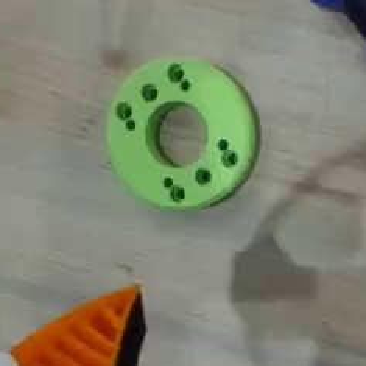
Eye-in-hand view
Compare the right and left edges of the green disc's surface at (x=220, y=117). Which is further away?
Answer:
the left edge
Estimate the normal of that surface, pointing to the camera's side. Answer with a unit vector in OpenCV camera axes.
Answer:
(-0.30, 0.01, -0.95)
